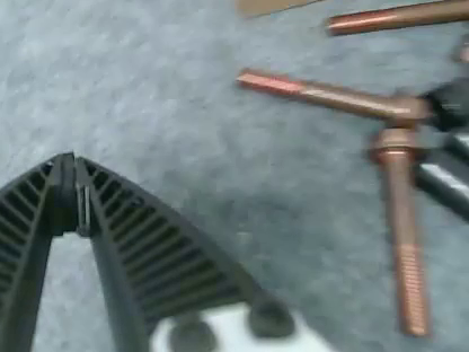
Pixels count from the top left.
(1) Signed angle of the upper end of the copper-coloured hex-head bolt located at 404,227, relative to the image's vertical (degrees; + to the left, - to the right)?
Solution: 7
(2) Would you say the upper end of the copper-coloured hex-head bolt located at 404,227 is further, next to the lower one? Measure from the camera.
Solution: yes
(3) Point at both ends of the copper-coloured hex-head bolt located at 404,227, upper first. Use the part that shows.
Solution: 392,128 and 416,335
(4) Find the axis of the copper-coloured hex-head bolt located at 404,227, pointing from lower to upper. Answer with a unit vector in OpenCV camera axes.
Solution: [0.05, -0.95, 0.32]
